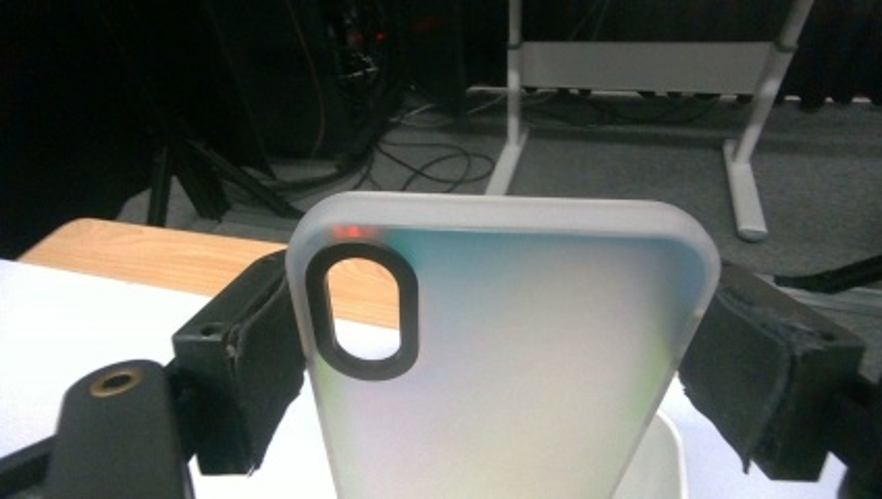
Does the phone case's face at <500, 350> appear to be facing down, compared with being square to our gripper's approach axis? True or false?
true
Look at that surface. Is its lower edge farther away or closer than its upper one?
farther away
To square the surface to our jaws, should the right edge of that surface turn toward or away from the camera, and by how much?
turn it 1 degree away from the camera
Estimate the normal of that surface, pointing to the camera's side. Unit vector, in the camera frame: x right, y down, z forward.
[-0.01, 0.50, -0.87]
